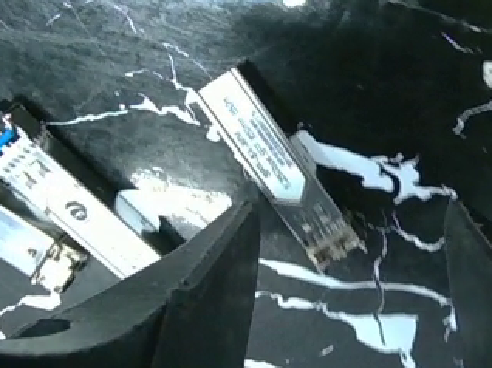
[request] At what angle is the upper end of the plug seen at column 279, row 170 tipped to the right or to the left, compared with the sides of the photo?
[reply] Left by 36 deg.
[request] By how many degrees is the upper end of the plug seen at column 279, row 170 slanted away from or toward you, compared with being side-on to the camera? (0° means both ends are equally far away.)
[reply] Toward by 10 deg.
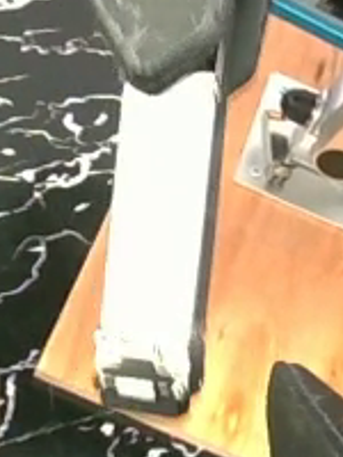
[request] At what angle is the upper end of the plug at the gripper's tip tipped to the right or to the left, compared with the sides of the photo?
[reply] Right by 7 deg.
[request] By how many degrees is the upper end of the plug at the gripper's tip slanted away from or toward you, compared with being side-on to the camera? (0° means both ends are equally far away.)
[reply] Away by 2 deg.
